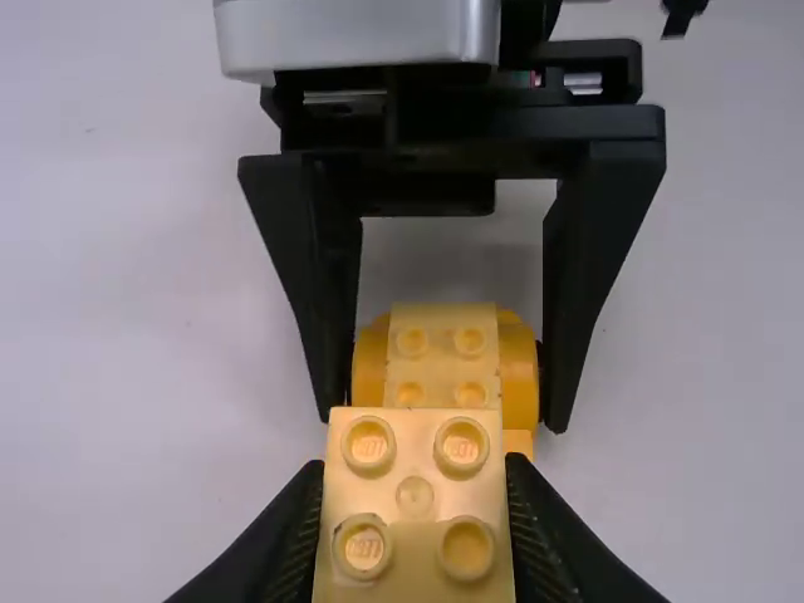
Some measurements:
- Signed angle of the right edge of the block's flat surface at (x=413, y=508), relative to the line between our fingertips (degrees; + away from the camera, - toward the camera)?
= -3
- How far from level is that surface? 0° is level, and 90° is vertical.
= 3 deg
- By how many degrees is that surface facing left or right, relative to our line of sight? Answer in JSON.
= {"direction": "left", "degrees": 4}
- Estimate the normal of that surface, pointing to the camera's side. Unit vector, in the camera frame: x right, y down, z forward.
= x=-0.09, y=-0.50, z=-0.86
